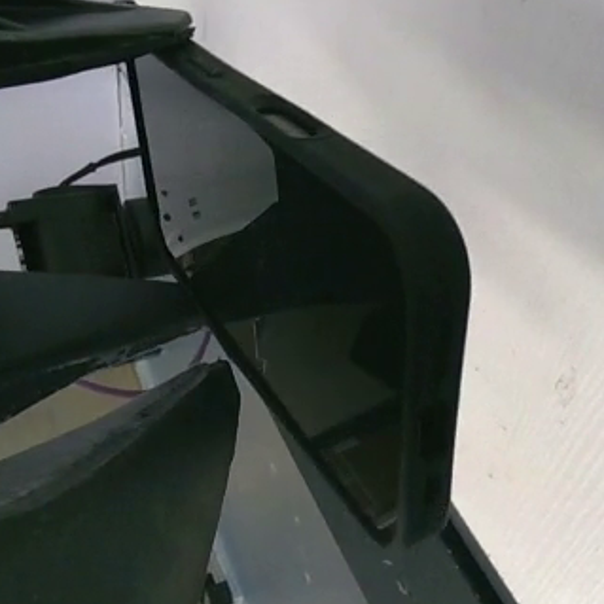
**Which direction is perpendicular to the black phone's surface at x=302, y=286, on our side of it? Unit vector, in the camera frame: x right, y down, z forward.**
[-0.88, 0.28, -0.38]

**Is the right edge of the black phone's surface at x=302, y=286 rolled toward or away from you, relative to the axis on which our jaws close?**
toward

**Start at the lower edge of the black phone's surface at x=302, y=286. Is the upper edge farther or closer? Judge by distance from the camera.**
closer

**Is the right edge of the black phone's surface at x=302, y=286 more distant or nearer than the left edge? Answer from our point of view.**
nearer

